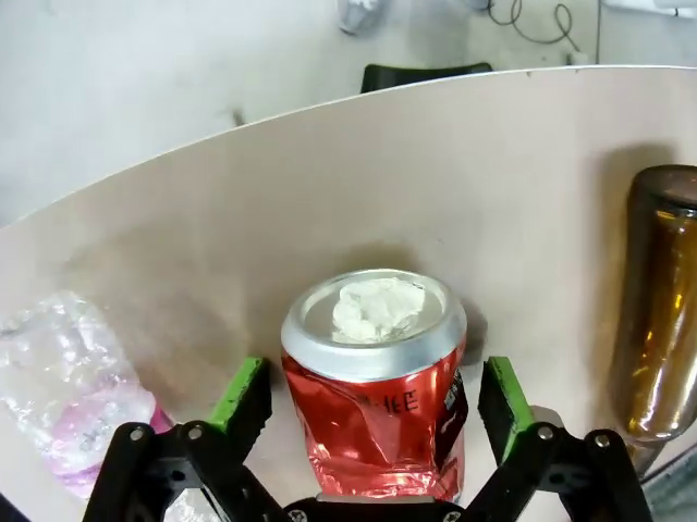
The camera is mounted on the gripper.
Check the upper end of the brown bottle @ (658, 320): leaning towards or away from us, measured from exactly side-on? Towards us
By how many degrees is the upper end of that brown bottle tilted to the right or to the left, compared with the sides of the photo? To the right by 4 degrees
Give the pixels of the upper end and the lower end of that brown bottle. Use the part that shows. (653, 166) and (634, 472)
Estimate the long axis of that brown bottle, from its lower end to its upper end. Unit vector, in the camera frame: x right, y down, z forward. [-0.29, -0.92, -0.27]
